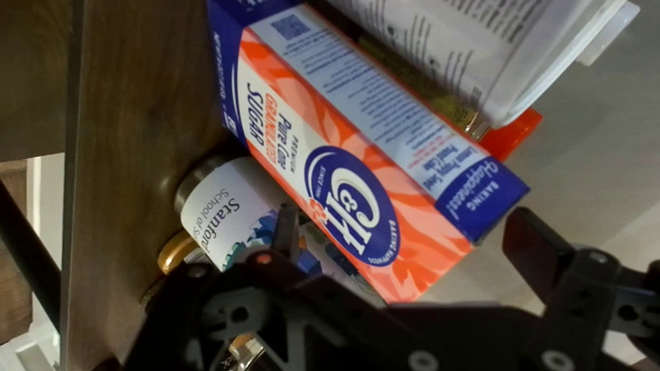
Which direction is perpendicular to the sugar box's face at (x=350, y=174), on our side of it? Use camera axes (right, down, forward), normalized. (-0.71, 0.43, -0.56)
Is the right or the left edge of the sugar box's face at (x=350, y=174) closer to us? The right edge.
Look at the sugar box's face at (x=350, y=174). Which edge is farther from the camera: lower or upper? The lower edge.
